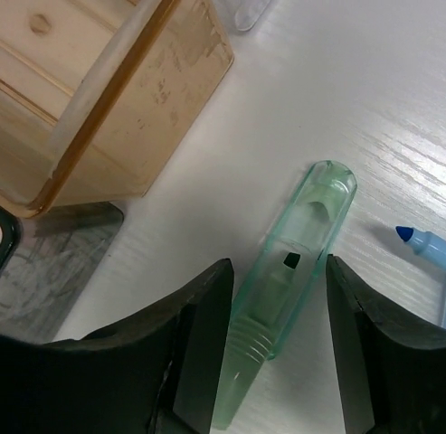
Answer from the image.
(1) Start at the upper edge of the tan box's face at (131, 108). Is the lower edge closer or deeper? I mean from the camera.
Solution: Deeper
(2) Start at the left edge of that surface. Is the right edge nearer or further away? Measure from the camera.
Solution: Further away
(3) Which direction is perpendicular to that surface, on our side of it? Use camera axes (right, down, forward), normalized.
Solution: x=0.81, y=0.58, z=-0.11
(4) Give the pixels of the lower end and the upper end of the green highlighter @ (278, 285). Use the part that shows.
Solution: (210, 425) and (338, 163)
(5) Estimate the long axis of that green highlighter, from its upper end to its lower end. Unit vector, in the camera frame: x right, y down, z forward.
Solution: x=-0.42, y=0.90, z=0.12
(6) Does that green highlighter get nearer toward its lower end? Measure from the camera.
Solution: No
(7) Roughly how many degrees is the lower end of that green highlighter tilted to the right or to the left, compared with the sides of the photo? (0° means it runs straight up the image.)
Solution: 26° left
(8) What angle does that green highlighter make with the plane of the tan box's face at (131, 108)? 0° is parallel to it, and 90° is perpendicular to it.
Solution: 10°
